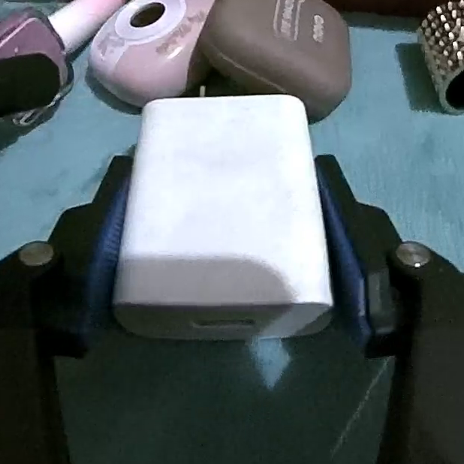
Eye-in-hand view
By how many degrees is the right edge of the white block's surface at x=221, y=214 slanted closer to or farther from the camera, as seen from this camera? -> 4° closer
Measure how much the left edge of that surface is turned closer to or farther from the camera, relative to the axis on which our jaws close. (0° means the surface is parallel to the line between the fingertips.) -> 4° farther
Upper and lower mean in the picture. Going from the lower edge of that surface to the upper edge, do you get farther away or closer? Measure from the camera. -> Farther away
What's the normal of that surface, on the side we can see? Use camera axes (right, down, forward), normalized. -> (-0.05, -0.47, -0.88)
